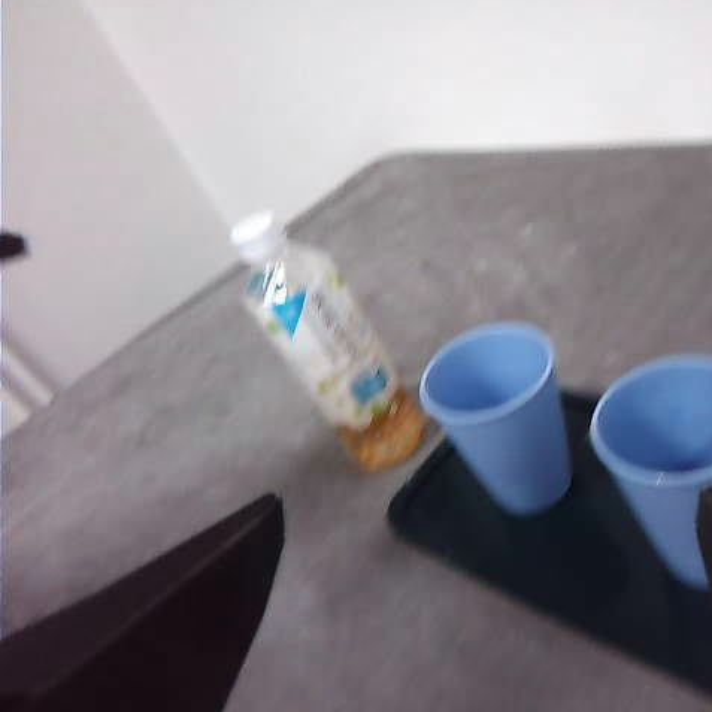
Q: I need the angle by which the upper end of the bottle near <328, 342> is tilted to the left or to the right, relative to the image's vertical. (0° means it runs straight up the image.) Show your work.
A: Ends: upper <250, 216>; lower <400, 461>
Result: To the left by 31 degrees
